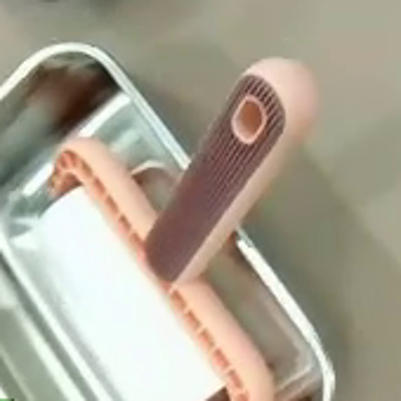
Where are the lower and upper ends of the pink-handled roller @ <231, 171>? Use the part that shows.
<159, 277> and <304, 66>
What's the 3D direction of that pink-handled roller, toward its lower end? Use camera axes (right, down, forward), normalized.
(-0.35, 0.52, 0.78)
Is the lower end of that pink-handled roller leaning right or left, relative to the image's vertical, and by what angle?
left by 34°
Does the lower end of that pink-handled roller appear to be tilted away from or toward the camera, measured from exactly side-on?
away
